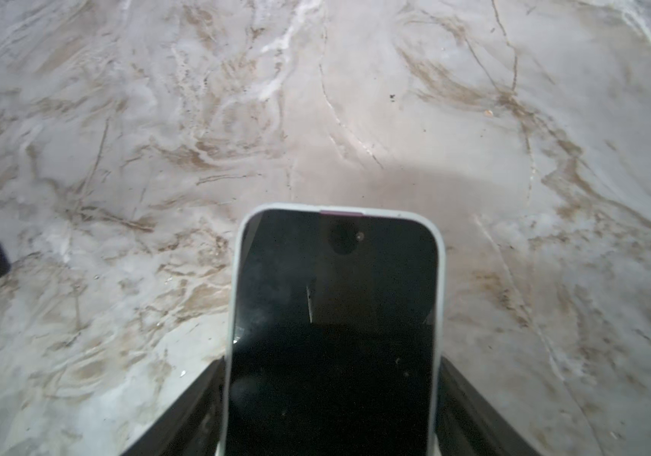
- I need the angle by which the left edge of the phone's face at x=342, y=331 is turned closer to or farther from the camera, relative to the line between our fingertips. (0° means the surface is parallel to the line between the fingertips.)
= Farther from the camera by 5 deg
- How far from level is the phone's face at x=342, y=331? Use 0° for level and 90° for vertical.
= 11 deg
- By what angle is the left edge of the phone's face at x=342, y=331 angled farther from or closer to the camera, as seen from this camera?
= Farther from the camera by 2 deg
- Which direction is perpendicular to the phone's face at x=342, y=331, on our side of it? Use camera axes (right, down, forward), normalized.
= (-0.10, -0.10, -0.99)
